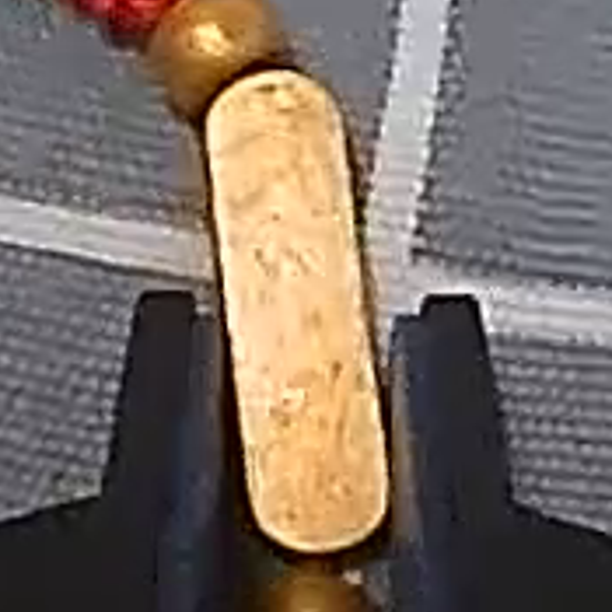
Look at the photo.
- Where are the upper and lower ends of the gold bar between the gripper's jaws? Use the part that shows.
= (267, 69) and (325, 559)
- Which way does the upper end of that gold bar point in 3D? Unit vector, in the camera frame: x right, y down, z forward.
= [-0.11, -0.92, 0.38]
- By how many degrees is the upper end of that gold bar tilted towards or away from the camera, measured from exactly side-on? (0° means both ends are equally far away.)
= 23° away.
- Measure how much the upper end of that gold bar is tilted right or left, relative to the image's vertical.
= 7° left.
